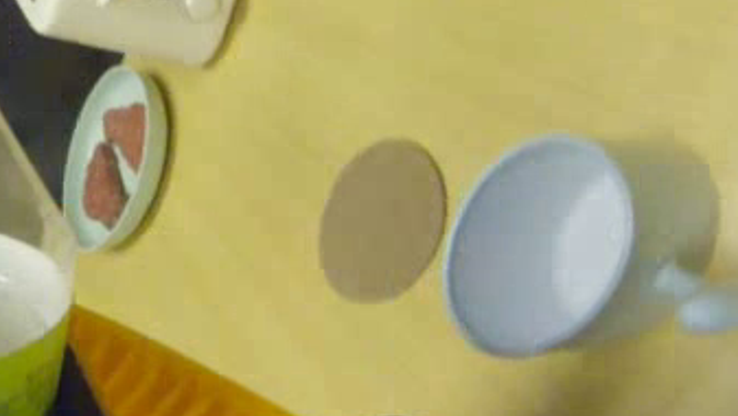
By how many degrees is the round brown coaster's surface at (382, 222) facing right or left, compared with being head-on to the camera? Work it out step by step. Normal (right, down, forward): x=-0.76, y=-0.17, z=-0.63
Result: left by 49 degrees
